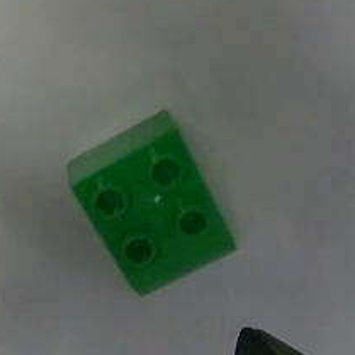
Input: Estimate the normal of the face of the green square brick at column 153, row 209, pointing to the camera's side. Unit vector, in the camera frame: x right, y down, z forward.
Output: [0.14, 0.38, -0.92]
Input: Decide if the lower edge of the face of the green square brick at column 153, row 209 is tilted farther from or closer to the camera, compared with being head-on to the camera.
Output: Farther from the camera
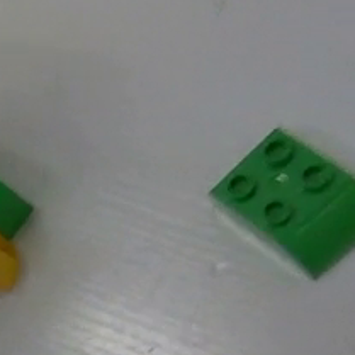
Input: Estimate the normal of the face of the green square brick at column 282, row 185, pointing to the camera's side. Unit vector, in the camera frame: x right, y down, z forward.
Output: [-0.18, -0.27, -0.95]
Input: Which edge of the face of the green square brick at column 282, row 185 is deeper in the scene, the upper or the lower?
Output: The upper edge
